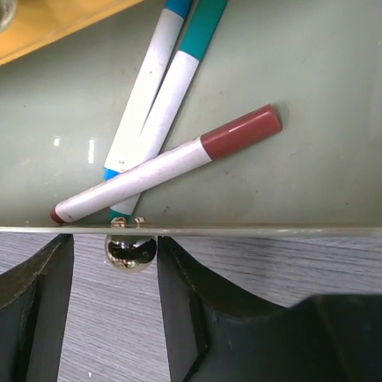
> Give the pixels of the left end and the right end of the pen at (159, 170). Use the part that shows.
(52, 219) and (277, 117)
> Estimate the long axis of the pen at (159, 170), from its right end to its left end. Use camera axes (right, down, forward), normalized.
[-0.89, 0.37, 0.26]
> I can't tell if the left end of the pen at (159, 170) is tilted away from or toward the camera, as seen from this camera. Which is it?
Away from the camera.
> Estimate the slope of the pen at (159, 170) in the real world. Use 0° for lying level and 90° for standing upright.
4°.
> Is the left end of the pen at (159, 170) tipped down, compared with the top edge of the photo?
Yep.
